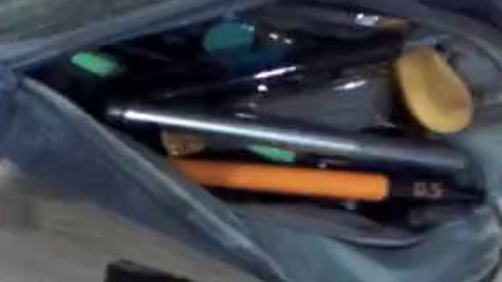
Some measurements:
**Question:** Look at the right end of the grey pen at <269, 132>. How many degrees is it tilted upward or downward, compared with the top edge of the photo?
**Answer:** 9 deg down

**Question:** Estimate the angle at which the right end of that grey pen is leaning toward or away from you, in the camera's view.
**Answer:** 22 deg away

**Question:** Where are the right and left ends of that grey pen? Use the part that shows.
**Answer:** <469, 164> and <107, 107>

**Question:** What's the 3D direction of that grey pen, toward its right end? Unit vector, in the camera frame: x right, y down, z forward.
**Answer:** [0.92, 0.19, 0.34]

